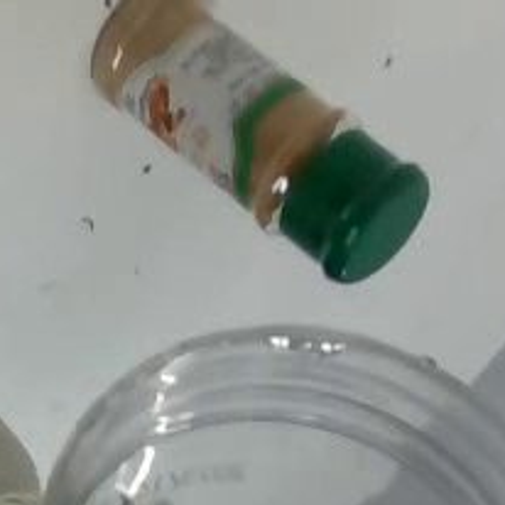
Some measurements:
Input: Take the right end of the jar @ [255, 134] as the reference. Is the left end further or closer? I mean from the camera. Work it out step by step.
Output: Ends: left [106, 23]; right [403, 243]
Axis, right to left (right, down, forward): x=-0.71, y=-0.55, z=0.44
Result: Further
